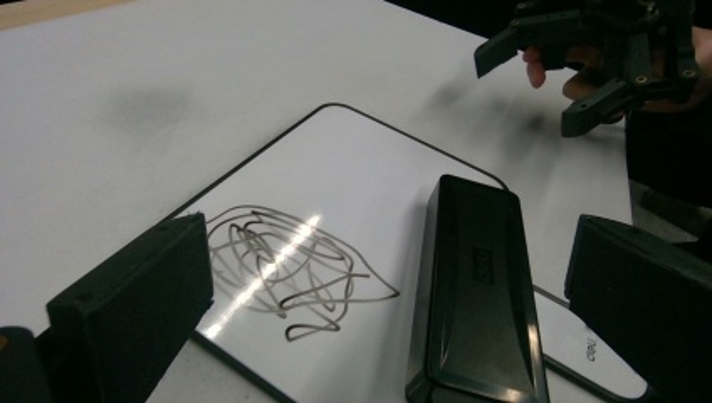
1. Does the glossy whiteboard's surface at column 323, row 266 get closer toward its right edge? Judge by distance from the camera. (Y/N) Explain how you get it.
Normal (right, down, forward): (0.19, -0.68, -0.71)
Result: N
